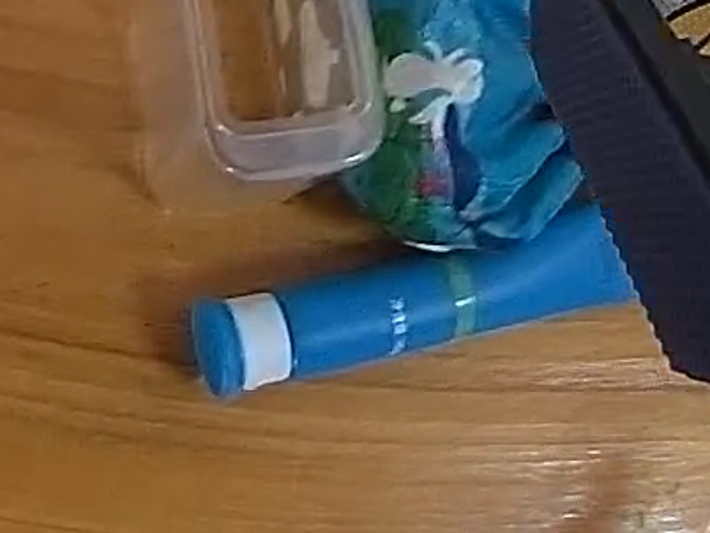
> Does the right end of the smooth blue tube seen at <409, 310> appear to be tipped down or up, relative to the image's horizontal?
Up
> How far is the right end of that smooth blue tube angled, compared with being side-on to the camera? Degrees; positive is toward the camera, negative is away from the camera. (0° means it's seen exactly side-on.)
-21
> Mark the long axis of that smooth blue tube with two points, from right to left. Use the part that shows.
<624, 248> and <189, 354>
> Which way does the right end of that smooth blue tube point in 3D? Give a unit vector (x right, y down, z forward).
[0.93, -0.19, 0.30]
